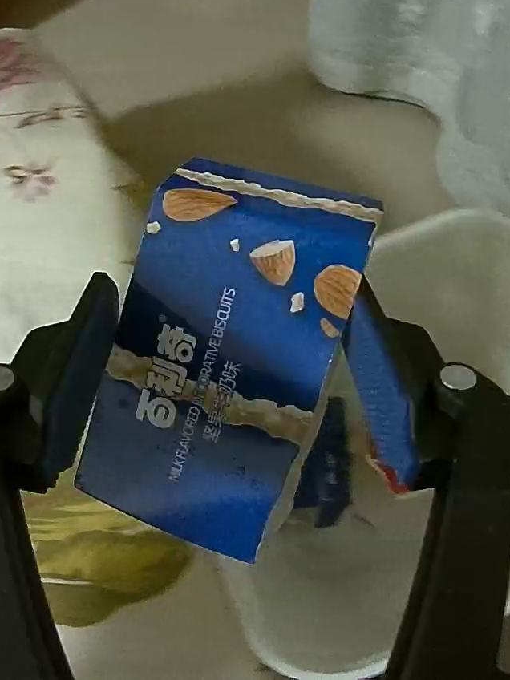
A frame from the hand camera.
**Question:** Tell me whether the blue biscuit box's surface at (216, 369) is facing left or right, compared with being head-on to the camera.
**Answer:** Left.

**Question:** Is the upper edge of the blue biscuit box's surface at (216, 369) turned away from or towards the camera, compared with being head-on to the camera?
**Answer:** Towards.

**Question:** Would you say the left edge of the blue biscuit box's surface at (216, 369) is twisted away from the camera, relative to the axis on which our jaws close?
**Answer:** Yes.

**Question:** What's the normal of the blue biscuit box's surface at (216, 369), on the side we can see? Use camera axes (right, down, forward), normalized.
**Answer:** x=-0.21, y=0.09, z=-0.97

